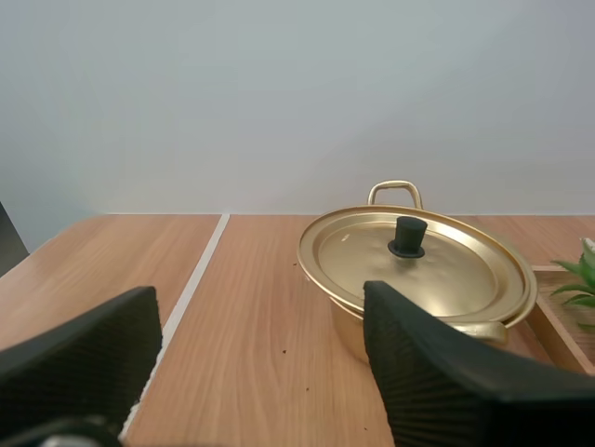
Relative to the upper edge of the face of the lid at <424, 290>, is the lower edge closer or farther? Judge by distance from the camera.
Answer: closer
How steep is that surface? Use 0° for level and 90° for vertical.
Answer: 0°
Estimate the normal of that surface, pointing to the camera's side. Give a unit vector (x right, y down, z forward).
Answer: [-0.04, -0.87, -0.49]
